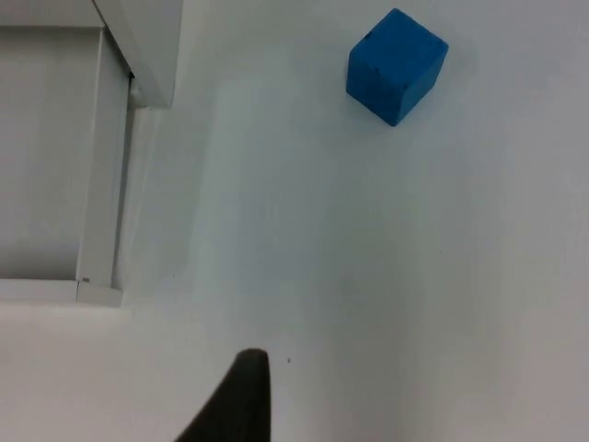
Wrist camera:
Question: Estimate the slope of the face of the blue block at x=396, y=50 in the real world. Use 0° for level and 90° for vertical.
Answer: 1 degree.

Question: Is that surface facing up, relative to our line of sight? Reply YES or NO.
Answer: YES

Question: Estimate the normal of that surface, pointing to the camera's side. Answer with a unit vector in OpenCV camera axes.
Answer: x=-0.01, y=-0.33, z=-0.94

